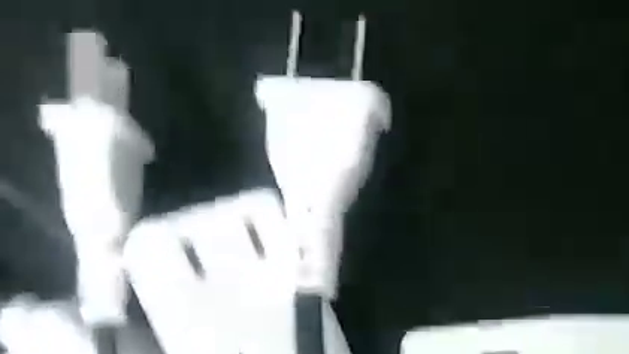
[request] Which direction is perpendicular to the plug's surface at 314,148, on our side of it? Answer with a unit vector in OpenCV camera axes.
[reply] [-0.19, -0.08, -0.98]
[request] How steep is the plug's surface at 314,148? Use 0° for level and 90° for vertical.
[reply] 8 deg
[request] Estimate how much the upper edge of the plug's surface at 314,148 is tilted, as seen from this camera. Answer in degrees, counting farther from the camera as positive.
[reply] 7
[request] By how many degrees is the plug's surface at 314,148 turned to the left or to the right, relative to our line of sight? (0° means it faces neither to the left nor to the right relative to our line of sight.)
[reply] 11 deg to the left
